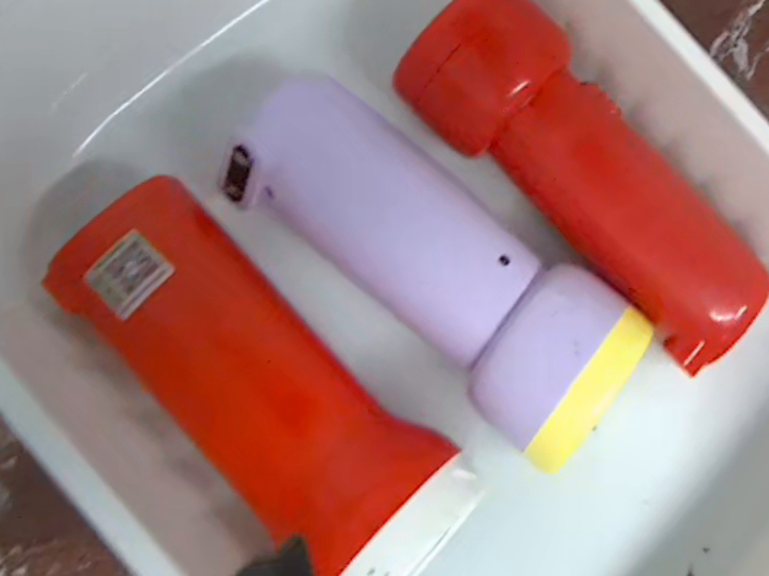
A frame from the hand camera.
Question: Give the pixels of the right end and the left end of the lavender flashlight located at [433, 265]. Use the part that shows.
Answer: [604, 414] and [255, 109]

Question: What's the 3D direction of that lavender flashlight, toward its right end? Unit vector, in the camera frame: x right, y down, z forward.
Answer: x=0.73, y=0.64, z=-0.24

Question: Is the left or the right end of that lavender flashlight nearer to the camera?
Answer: the right end

